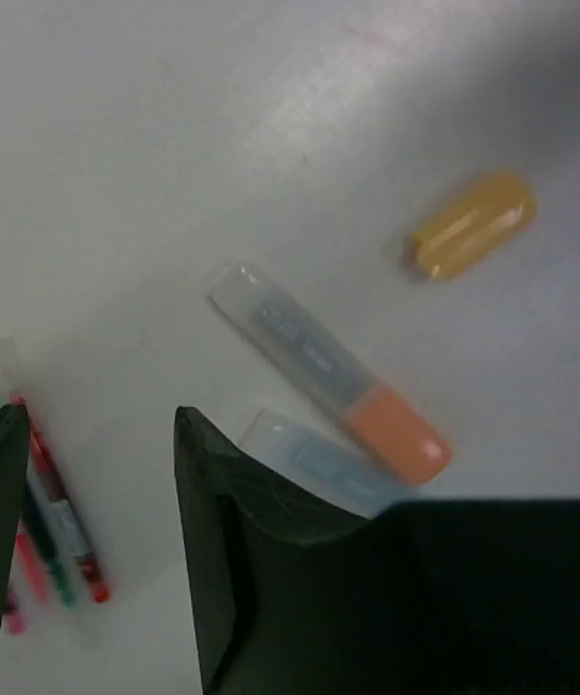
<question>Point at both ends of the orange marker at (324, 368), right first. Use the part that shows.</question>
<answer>(437, 473) and (223, 275)</answer>
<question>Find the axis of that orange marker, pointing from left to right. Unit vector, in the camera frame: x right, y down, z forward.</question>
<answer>(0.72, 0.69, 0.09)</answer>
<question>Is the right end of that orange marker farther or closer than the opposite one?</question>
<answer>Farther.</answer>
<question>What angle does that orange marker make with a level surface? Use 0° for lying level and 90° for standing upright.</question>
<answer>7°.</answer>
